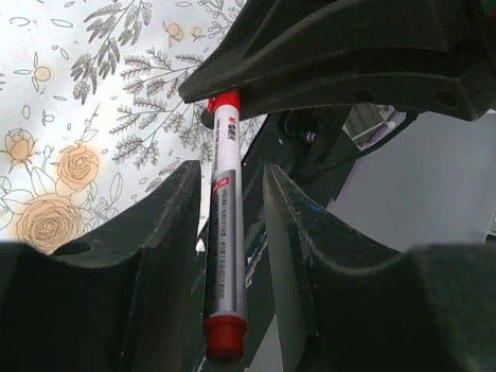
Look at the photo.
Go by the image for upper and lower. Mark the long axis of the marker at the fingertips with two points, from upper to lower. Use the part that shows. (228, 91) and (225, 364)
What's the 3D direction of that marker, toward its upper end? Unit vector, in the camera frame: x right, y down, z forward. [-0.03, -0.70, 0.71]
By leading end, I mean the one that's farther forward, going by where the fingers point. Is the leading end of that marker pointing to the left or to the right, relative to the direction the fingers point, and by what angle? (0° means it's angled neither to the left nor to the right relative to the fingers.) 1 degree left.
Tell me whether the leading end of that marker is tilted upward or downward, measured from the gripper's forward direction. Down.
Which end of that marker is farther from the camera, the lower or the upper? Upper.
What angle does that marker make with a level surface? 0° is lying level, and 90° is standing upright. 44 degrees.
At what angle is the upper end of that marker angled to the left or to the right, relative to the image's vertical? 1 degree right.
